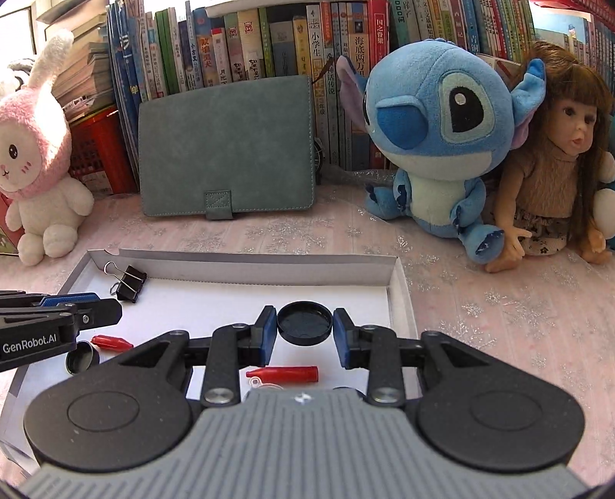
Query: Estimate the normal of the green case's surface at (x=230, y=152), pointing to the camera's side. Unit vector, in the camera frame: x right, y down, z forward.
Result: x=-0.07, y=0.25, z=-0.97
